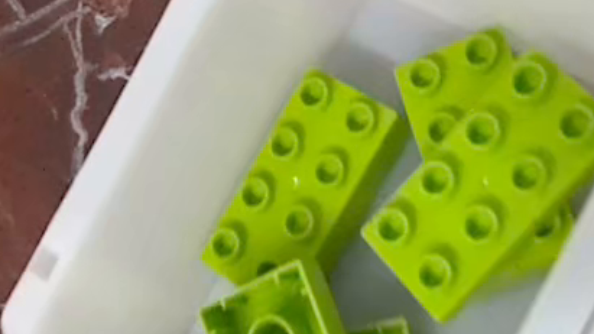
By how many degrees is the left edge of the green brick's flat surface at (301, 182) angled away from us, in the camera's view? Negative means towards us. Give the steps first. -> Normal (right, down, forward): [-0.31, -0.27, -0.91]
Result: 18
